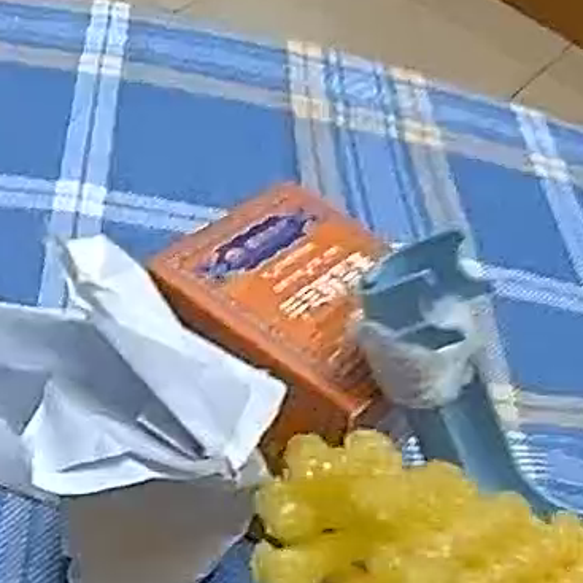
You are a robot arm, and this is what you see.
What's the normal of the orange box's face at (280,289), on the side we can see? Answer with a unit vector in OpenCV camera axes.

[0.23, -0.74, -0.63]

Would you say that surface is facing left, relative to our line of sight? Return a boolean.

False

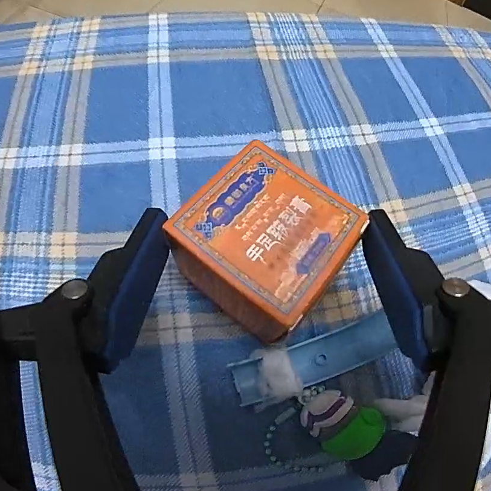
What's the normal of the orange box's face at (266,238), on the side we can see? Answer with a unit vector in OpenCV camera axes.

[-0.01, -0.33, -0.94]

